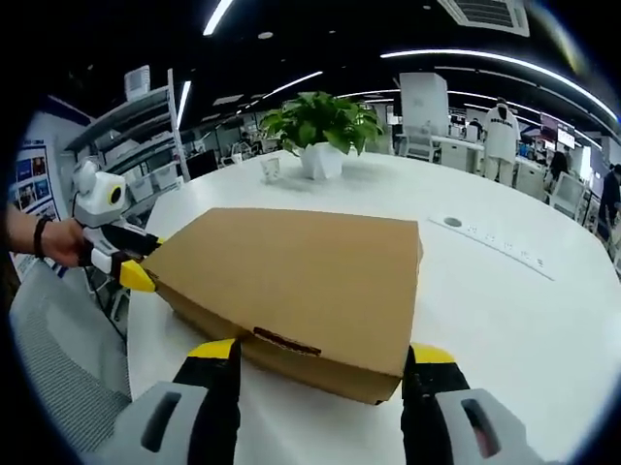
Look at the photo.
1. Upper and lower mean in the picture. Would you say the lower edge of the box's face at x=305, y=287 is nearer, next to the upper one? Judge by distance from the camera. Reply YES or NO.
YES
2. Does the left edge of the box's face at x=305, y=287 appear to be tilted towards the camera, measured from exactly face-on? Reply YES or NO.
NO
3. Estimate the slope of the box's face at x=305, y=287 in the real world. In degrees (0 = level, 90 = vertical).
1 deg.
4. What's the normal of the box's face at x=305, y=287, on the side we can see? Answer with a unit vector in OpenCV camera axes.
x=-0.15, y=-0.86, z=-0.49
